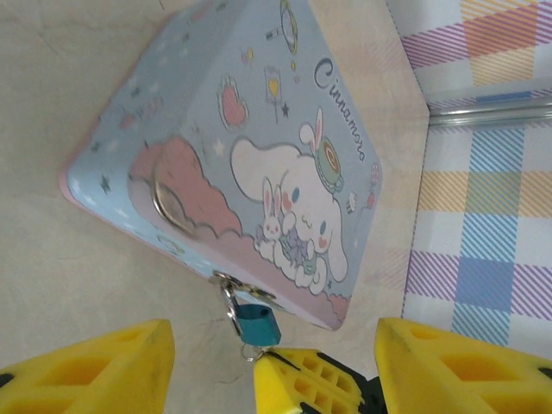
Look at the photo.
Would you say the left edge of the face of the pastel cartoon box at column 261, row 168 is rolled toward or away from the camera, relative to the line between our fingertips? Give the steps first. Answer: Normal (right, down, forward): x=0.81, y=0.07, z=-0.58
Line between the fingertips: x=1.00, y=-0.01, z=0.01
Result: Toward
